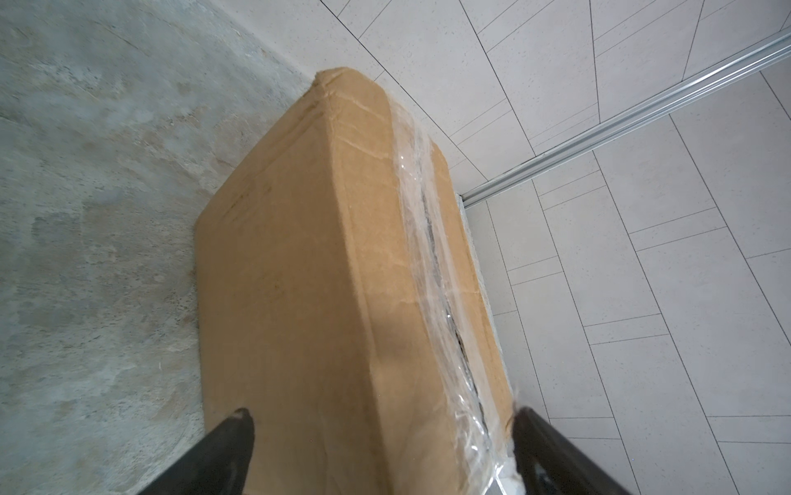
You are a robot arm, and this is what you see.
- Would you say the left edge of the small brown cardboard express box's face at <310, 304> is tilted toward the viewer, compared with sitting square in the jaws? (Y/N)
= N
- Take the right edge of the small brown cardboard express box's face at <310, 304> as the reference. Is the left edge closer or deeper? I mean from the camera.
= Deeper.
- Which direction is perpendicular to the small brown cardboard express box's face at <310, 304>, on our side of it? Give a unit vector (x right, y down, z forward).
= [-0.57, -0.11, -0.81]
